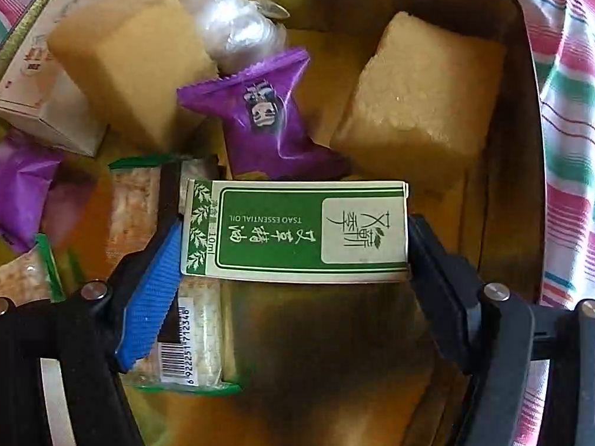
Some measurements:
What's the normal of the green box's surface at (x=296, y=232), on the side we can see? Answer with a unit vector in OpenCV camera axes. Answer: [-0.09, -0.19, -0.98]
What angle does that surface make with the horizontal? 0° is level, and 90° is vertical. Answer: 1°
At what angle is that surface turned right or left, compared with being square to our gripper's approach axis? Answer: left by 8°
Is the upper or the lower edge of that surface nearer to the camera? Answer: the lower edge
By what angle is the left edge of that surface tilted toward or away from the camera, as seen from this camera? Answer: away from the camera by 6°
